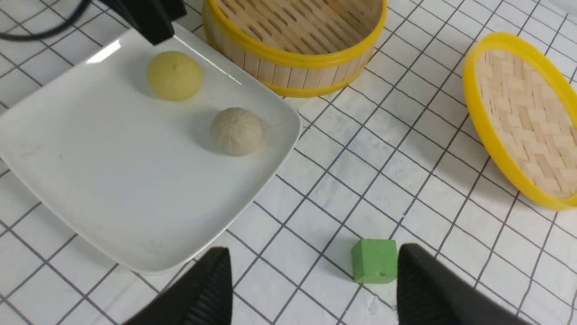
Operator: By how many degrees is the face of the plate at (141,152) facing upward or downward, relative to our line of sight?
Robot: 29° up.
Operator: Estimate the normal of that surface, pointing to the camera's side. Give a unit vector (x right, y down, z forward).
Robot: [0.15, -0.46, -0.88]
